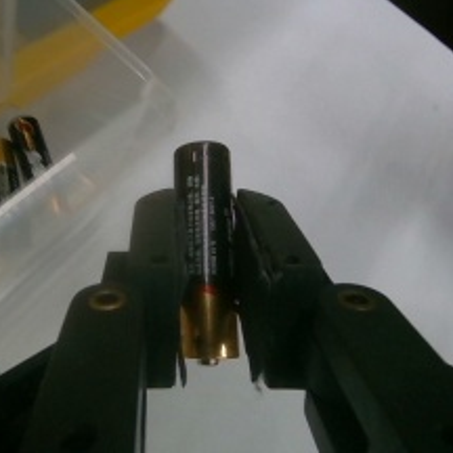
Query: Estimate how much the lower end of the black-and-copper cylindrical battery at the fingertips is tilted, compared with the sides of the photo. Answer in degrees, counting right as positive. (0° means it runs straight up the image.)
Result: 4
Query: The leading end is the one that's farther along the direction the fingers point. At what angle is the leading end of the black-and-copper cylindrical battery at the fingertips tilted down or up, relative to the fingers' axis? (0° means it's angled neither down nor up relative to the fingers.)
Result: 50 degrees up.
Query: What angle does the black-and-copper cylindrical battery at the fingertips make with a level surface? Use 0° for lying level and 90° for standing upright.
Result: 4 degrees.
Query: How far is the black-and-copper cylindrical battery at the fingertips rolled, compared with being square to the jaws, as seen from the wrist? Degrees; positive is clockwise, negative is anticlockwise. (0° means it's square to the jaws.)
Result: -2
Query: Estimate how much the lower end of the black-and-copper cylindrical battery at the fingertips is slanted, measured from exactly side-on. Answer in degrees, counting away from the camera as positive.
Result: -17
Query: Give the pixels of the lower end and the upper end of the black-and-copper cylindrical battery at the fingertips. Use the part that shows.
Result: (x=214, y=363) and (x=200, y=143)
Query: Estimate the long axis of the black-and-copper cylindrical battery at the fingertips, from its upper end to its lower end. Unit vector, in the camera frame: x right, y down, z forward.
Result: [0.07, 0.95, -0.32]
